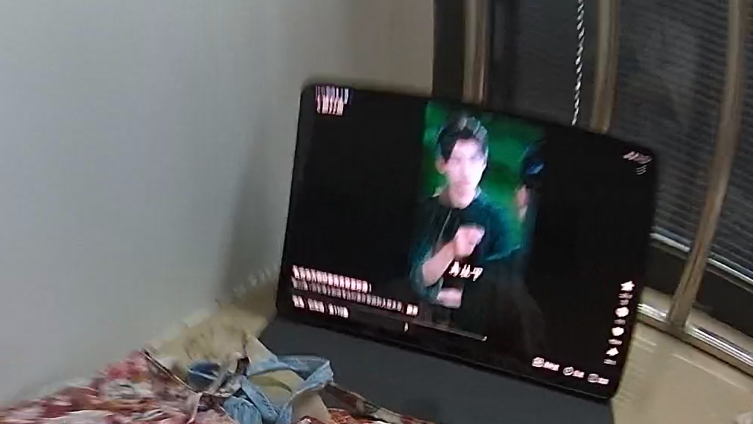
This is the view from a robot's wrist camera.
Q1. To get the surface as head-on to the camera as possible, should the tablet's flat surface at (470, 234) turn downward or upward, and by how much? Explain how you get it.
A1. Normal (right, down, forward): (-0.15, 0.00, -0.99)
Result: Turn it up by 2°

